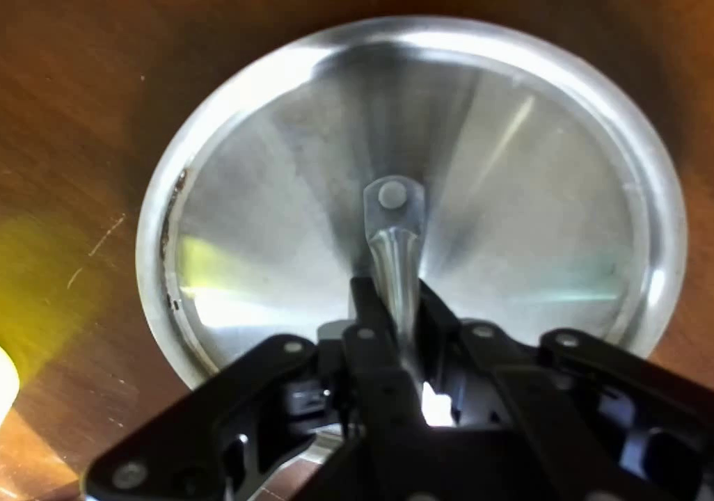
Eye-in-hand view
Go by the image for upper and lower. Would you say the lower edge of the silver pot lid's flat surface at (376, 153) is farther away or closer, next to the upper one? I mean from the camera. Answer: Farther away.
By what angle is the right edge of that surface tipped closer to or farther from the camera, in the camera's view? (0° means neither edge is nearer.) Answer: 4° farther.
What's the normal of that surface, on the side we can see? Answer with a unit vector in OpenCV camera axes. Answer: (0.04, 0.41, -0.91)
